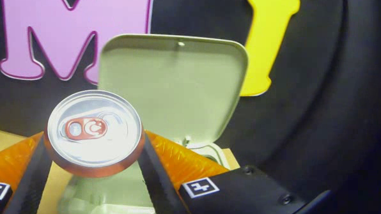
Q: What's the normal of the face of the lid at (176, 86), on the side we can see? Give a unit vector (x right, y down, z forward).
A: x=0.21, y=0.53, z=-0.82
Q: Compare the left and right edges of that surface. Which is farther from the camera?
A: Right
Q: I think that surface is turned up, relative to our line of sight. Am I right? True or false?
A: False
